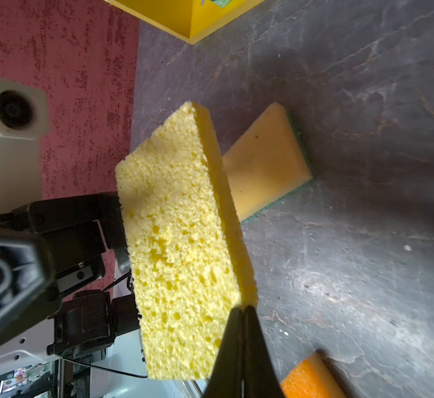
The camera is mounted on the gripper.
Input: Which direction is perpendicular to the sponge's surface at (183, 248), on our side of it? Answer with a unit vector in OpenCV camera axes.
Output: (-0.63, -0.04, -0.77)
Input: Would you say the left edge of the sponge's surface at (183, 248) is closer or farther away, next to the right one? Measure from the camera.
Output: Farther away
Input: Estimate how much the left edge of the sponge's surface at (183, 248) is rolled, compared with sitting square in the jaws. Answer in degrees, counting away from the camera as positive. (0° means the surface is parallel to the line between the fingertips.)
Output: 34
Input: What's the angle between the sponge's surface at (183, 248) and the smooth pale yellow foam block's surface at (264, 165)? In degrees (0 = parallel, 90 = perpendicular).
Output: 15°
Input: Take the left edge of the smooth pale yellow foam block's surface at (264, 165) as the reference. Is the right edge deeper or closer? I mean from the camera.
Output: Closer
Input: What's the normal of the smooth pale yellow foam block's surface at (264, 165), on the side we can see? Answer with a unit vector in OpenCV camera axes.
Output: (-0.81, -0.01, -0.58)
